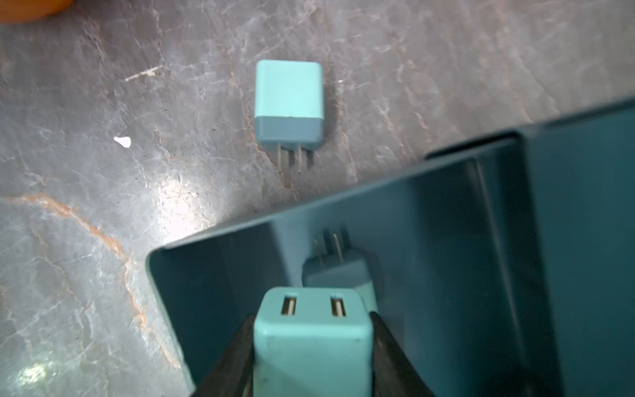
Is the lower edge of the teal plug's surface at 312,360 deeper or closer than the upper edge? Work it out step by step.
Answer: Normal (right, down, forward): x=0.03, y=0.12, z=-0.99
Result: deeper
